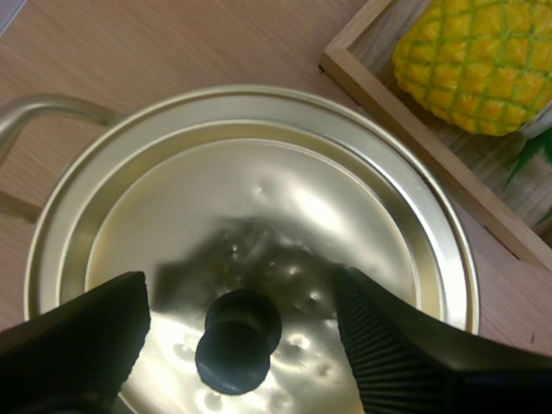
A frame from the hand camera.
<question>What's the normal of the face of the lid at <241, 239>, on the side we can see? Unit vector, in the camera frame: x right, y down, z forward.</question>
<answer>[-0.08, 0.08, -0.99]</answer>
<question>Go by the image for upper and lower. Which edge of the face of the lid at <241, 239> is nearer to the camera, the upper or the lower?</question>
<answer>The upper edge</answer>
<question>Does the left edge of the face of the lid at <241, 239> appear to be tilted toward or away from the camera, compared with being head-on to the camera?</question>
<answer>Away</answer>
